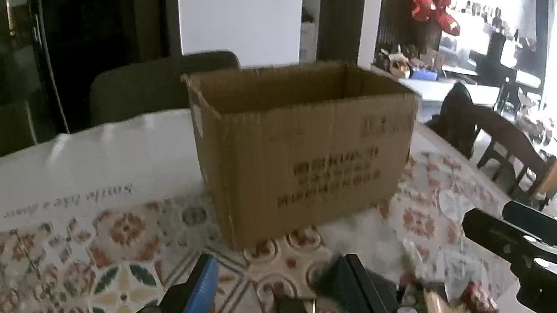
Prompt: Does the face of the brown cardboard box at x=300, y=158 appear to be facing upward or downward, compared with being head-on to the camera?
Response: Downward.

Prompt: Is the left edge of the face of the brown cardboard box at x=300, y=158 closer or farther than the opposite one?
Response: Closer.

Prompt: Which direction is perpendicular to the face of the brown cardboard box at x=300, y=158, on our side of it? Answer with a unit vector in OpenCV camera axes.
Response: [0.40, 0.50, -0.76]

